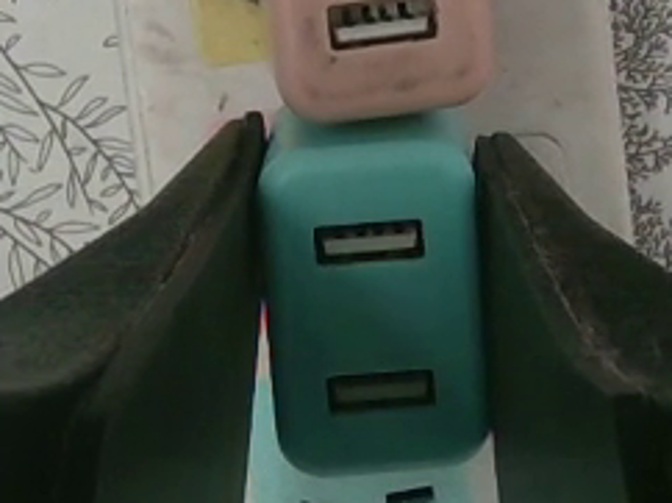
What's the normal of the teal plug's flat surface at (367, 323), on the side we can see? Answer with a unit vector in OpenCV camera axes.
(0.03, 0.26, -0.96)
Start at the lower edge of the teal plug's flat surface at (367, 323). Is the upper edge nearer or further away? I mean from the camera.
nearer
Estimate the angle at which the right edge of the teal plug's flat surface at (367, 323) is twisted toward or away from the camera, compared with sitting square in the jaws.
5° away
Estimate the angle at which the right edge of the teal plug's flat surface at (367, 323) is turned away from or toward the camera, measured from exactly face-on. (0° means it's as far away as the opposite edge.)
4° away
